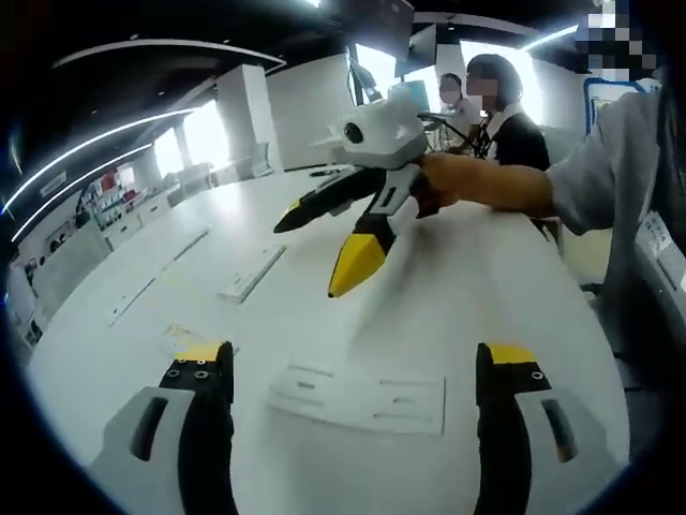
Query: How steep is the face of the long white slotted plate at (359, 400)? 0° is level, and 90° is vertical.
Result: 1°
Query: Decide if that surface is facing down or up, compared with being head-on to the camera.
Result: Up
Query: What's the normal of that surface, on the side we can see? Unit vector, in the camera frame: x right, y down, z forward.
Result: (-0.16, -0.82, -0.55)
